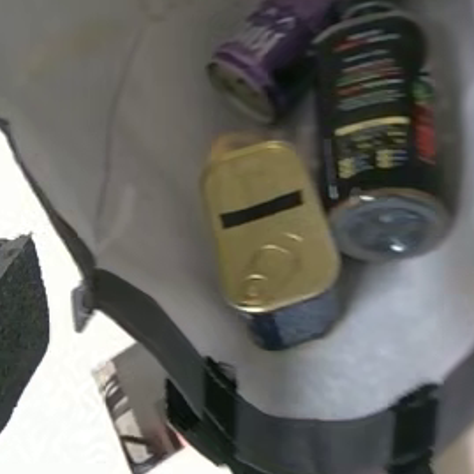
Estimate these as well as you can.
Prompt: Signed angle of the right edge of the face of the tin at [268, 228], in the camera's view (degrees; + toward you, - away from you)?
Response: 15

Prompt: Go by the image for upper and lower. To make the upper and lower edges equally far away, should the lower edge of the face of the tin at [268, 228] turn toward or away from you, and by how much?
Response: Turn it 34° away from me

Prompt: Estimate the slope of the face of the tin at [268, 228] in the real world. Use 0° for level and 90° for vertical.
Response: 7°

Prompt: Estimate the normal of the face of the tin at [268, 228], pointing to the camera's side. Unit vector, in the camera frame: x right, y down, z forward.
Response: (-0.25, -0.54, -0.81)

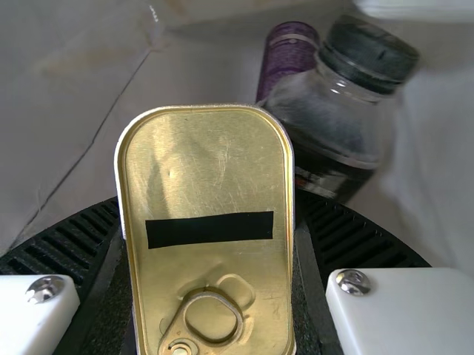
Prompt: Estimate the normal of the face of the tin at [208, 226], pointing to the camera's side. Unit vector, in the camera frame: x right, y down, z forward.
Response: (0.09, 0.07, -0.99)

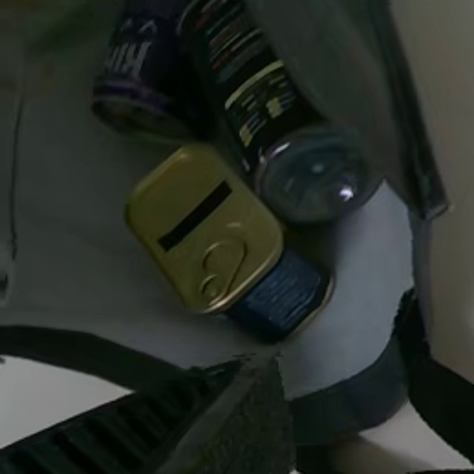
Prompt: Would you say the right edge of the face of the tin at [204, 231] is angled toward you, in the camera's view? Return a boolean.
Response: True

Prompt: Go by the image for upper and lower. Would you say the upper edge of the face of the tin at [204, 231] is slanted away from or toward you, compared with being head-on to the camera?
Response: Away from me

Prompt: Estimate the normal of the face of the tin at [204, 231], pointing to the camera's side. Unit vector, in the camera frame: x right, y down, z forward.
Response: (-0.59, -0.45, -0.67)

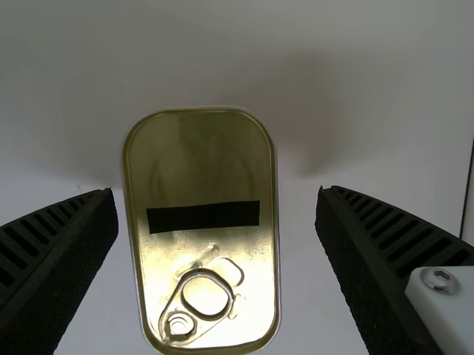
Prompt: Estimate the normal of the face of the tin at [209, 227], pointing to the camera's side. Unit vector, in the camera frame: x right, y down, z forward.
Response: (0.04, 0.16, -0.99)

